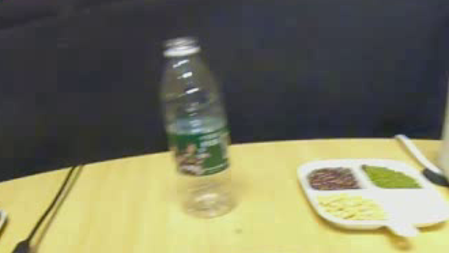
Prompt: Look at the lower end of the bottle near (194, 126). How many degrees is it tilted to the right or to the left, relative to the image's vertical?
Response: 10 deg right.

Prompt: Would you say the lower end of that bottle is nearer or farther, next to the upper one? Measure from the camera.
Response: Farther.

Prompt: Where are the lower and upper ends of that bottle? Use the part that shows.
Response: (208, 216) and (177, 38)

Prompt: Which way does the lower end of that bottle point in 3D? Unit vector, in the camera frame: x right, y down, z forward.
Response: x=0.10, y=0.98, z=0.18

